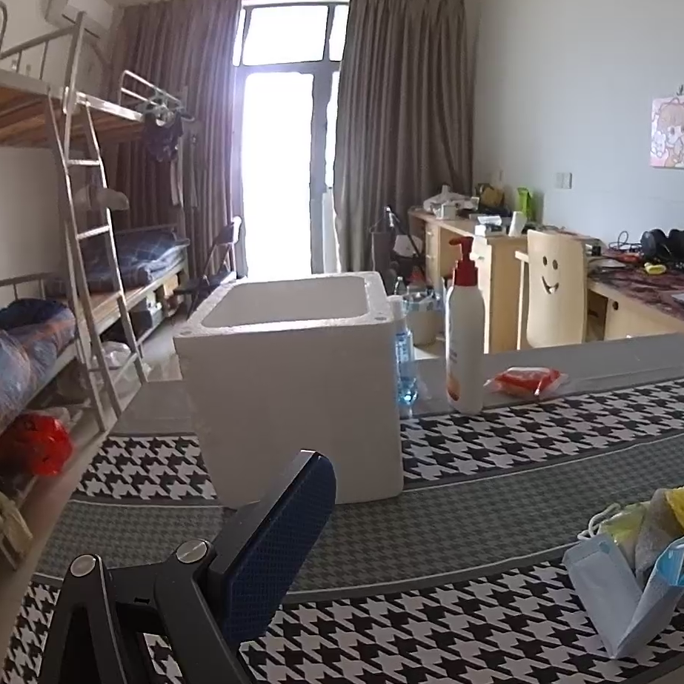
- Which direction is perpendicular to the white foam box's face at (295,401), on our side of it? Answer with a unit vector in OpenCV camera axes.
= x=0.01, y=0.35, z=-0.93
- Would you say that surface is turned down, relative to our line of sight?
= yes
